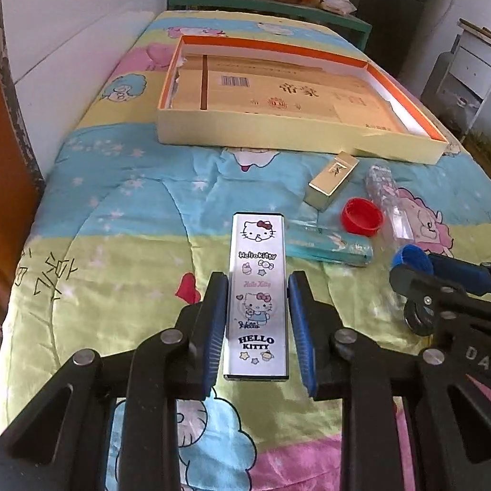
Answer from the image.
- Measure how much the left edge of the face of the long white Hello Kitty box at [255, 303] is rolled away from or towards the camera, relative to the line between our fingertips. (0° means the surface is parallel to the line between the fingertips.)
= 4 degrees towards the camera
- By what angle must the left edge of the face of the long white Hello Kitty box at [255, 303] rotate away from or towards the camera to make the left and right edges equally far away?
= turn it 4 degrees away from the camera
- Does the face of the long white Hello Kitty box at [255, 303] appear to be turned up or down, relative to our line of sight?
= up
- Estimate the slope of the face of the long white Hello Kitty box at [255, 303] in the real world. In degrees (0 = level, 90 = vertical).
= 8 degrees
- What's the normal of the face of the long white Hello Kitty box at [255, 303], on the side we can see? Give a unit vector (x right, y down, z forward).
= x=0.04, y=-0.48, z=-0.88
